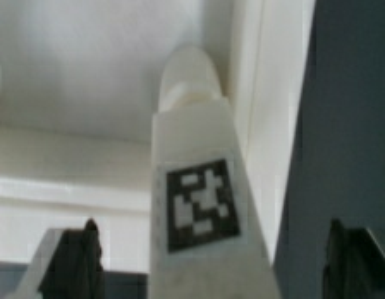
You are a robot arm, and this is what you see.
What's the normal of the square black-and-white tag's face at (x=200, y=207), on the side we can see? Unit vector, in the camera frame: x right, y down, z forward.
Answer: [-0.10, -0.80, -0.60]
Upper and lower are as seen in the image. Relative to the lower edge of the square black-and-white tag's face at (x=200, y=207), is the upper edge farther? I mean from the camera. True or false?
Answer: True
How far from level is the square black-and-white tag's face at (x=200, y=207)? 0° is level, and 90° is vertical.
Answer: 86 degrees
